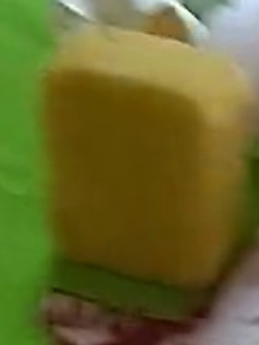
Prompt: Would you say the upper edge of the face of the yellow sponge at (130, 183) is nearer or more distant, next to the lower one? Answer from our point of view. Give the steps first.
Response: Normal (right, down, forward): [-0.37, 0.57, -0.73]
Result: nearer

